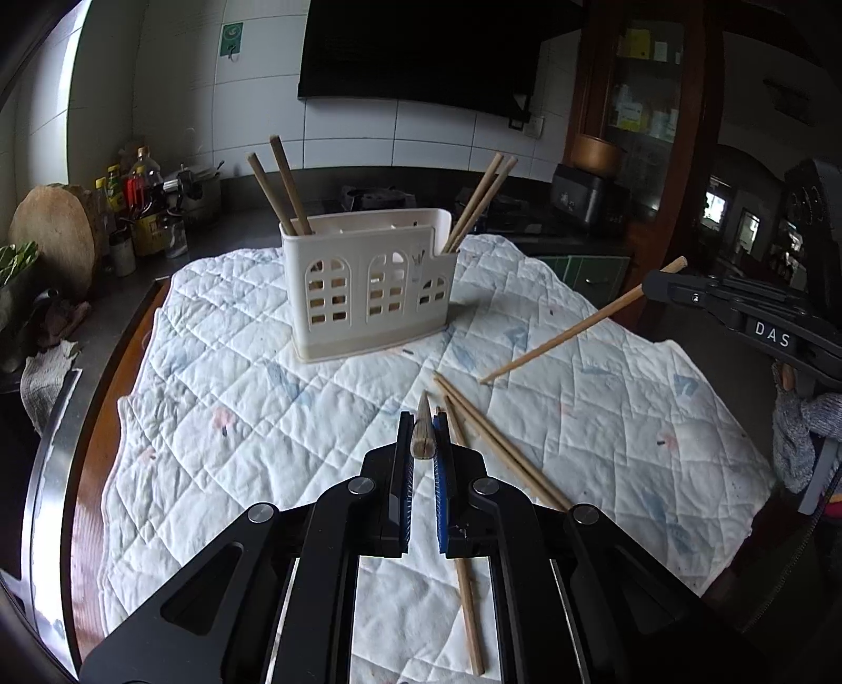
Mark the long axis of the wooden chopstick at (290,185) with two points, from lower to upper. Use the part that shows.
(308,235) and (273,135)
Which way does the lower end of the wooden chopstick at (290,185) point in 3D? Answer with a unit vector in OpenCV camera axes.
x=0.01, y=0.44, z=0.90
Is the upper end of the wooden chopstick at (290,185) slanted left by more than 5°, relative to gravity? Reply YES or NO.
YES
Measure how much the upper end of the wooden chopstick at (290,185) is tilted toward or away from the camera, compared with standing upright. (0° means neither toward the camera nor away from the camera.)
23° toward the camera.
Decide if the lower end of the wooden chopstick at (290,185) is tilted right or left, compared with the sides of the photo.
Right.
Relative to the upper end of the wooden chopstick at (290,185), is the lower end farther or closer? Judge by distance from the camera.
Farther.
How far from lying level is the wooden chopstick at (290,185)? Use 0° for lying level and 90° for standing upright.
63°.
